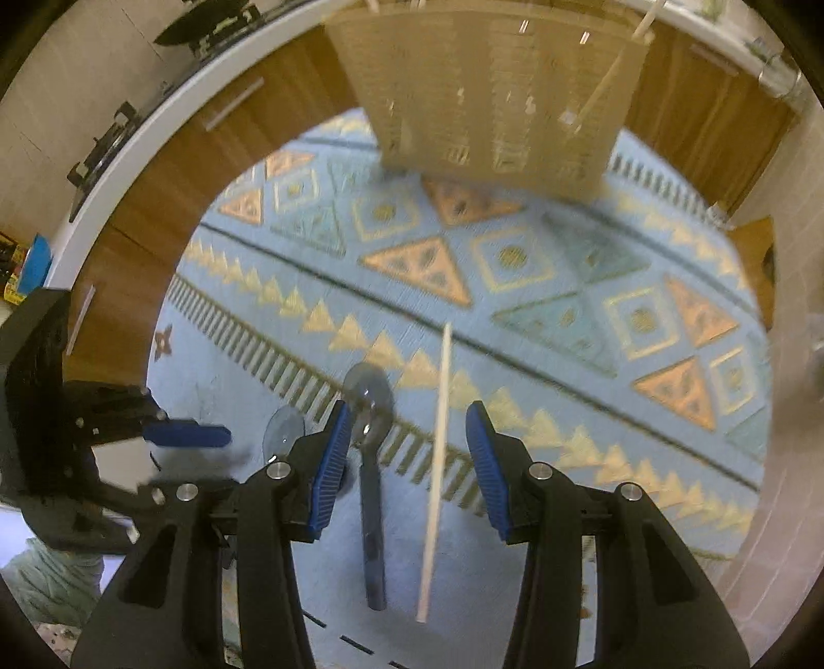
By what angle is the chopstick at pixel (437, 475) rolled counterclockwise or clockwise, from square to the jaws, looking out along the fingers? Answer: CW by 5 degrees
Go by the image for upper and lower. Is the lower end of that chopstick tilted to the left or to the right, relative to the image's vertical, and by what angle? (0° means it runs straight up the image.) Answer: left by 5 degrees
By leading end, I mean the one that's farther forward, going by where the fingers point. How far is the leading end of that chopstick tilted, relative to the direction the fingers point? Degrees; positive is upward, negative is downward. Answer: 59
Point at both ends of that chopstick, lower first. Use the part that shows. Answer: (420, 622) and (447, 322)
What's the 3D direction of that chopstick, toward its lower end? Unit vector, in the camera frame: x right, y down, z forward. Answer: (-0.08, 0.96, -0.27)
